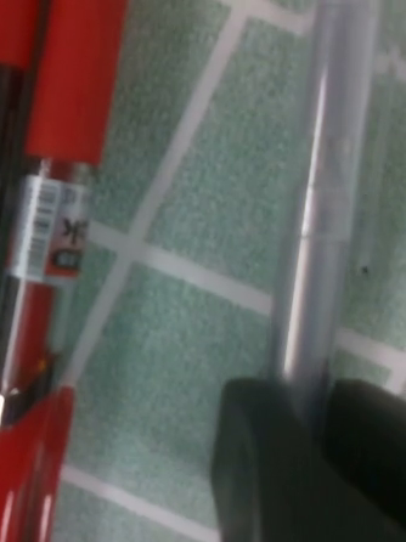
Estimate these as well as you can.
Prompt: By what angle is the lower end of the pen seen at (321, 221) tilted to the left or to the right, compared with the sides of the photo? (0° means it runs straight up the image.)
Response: left by 9 deg

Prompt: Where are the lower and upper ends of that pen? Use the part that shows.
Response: (288, 426) and (355, 0)

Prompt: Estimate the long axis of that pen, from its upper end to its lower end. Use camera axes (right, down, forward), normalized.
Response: [-0.12, 0.99, 0.12]

